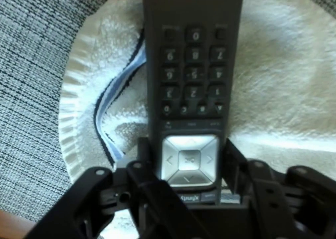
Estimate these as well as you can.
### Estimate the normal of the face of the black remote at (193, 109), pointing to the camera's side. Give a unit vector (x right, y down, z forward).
[0.14, 0.32, -0.94]

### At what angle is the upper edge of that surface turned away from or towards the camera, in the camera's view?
17 deg towards.

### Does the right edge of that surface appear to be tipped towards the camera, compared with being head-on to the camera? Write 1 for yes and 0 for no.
0

